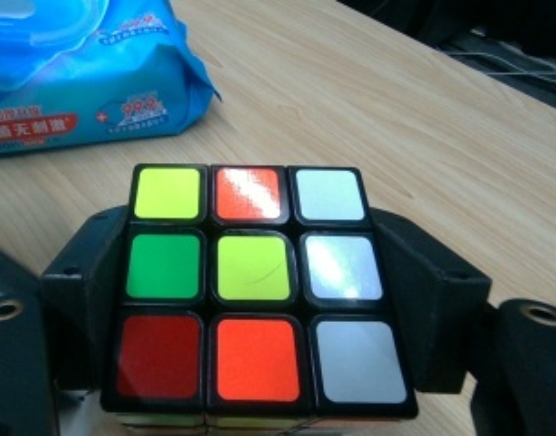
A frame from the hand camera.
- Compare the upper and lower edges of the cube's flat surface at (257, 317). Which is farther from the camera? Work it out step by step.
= Normal (right, down, forward): (0.17, -0.54, -0.82)
Result: upper
